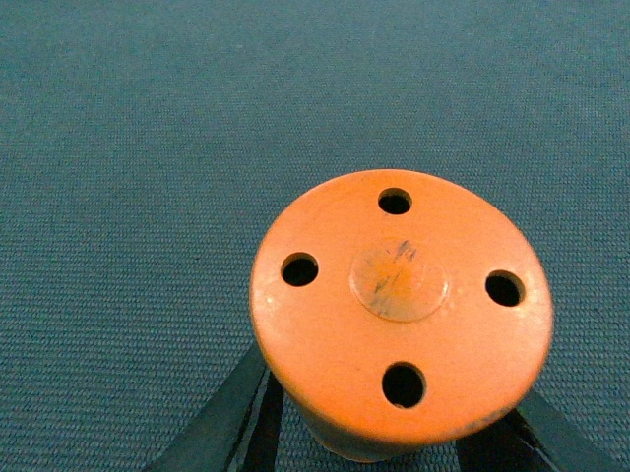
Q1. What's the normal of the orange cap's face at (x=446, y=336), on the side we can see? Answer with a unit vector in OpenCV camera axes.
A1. [-0.03, -0.39, -0.92]

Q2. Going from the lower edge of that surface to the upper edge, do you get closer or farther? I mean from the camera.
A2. farther

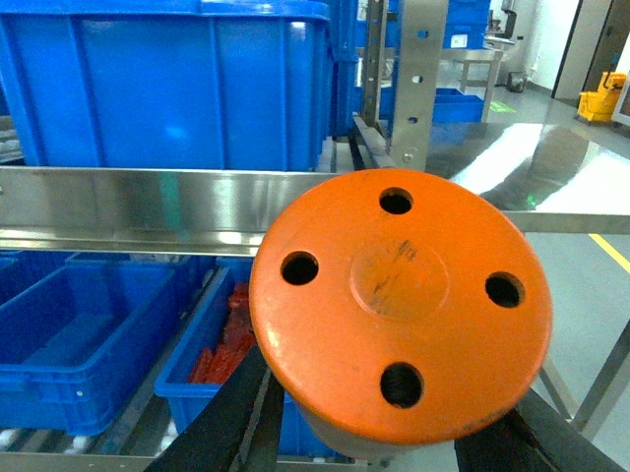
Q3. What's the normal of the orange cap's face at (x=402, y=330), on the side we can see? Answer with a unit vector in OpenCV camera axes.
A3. [-0.06, -0.18, -0.98]

